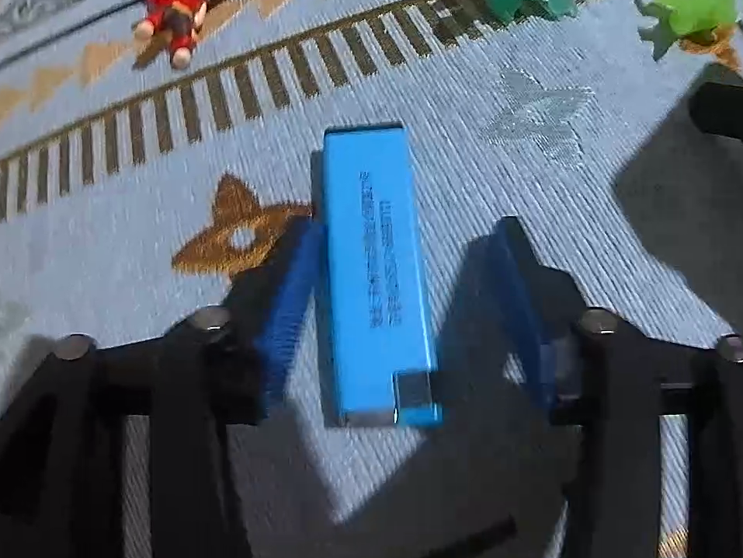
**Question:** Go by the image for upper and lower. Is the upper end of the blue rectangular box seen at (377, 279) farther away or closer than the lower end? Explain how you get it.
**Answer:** Ends: upper (365, 127); lower (393, 429)
Axis, lower to upper (right, down, forward): (-0.08, -0.96, 0.26)
Result: Farther away.

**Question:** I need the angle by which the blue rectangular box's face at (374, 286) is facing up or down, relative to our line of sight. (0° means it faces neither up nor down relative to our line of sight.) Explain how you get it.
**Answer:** Normal (right, down, forward): (-0.04, -0.26, -0.97)
Result: Up by 14°.

